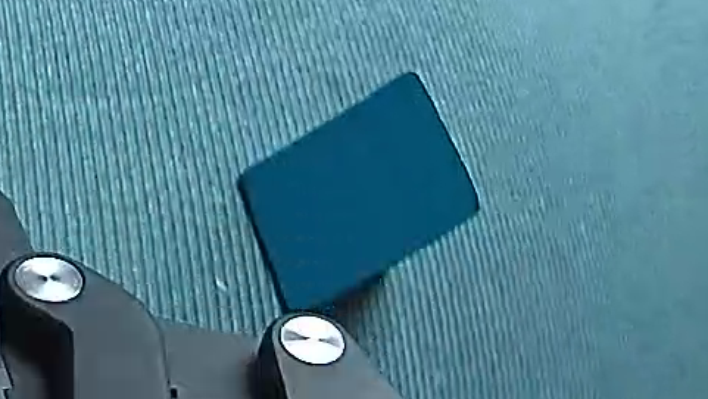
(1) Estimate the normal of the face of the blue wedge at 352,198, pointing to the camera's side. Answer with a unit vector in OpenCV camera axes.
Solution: [-0.06, -0.03, -1.00]
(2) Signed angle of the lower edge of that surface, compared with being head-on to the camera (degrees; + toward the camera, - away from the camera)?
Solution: 2
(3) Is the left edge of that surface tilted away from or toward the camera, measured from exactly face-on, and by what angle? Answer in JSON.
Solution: {"direction": "away", "degrees": 4}
